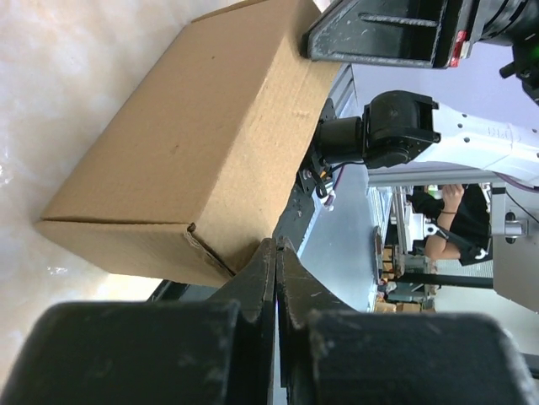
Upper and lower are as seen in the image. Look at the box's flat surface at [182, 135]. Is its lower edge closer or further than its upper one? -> Closer
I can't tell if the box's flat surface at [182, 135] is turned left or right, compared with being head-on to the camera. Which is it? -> Left
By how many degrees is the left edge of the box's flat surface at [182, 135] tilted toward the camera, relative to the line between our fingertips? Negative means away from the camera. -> -19
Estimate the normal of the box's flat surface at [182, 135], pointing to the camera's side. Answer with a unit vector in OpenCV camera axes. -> [-0.35, -0.59, -0.73]
